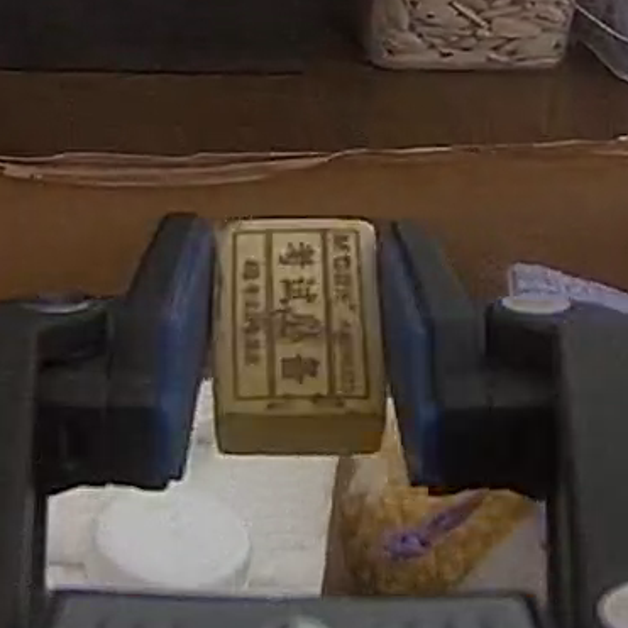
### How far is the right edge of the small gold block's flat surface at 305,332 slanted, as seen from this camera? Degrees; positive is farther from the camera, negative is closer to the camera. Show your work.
Normal (right, down, forward): [-0.06, -0.49, -0.87]
Result: -4

